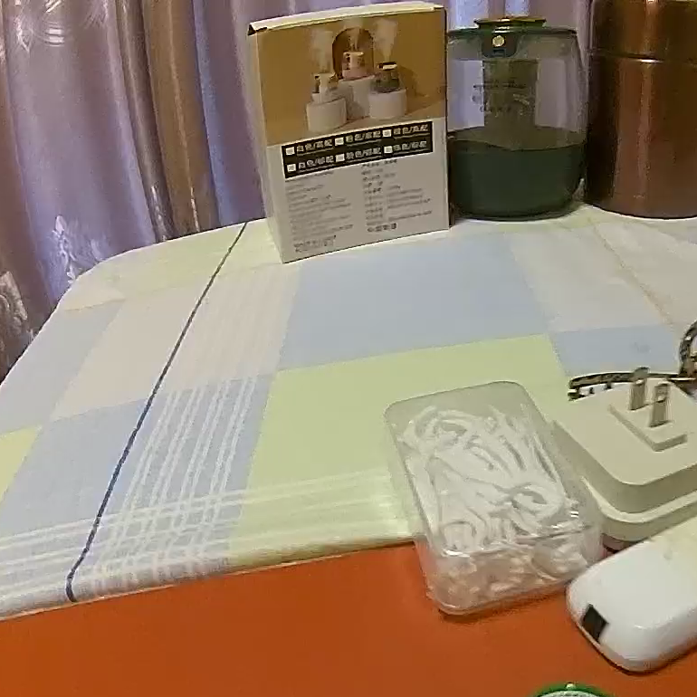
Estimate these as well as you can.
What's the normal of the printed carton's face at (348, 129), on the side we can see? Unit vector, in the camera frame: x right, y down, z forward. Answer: x=0.20, y=0.41, z=-0.89
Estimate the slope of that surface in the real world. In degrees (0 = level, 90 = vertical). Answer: 89°
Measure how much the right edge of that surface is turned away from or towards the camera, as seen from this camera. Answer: 10° away from the camera
